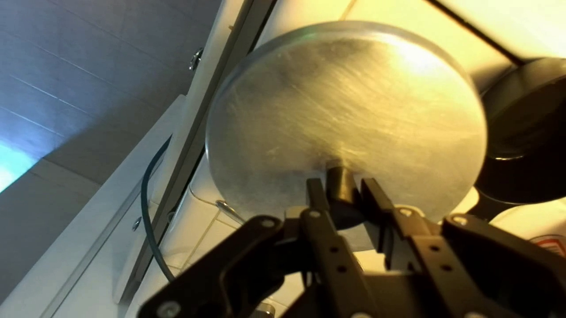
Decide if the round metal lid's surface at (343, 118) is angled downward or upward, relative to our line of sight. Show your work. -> Normal (right, down, forward): x=-0.10, y=0.60, z=-0.79
Result: downward
